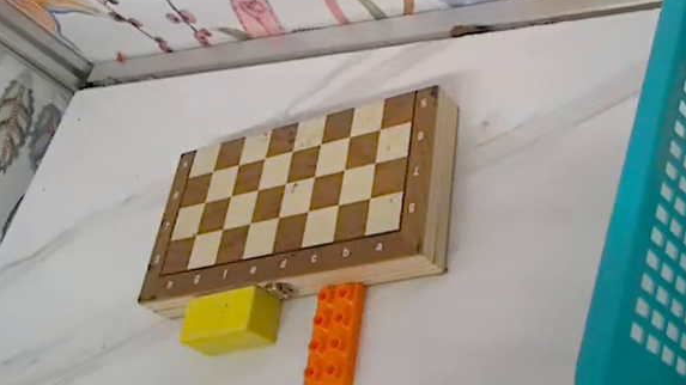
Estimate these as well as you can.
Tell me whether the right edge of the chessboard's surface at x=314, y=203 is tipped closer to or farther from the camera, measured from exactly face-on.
closer to the camera
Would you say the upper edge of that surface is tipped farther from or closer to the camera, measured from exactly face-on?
farther from the camera
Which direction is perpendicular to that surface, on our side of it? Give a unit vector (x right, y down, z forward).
(-0.57, -0.45, -0.69)
